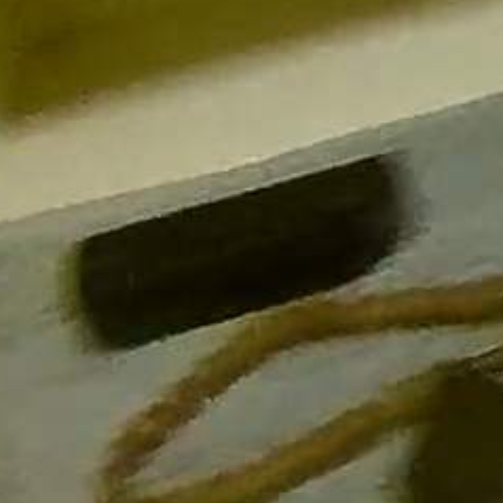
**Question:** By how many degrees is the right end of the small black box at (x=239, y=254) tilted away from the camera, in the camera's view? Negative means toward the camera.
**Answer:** -18

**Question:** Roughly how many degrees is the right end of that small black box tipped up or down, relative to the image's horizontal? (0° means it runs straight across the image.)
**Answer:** up by 19 degrees

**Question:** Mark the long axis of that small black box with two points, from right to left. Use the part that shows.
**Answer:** (x=408, y=197) and (x=73, y=311)

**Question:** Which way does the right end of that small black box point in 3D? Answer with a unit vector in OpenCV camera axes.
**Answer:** x=0.90, y=-0.30, z=-0.30

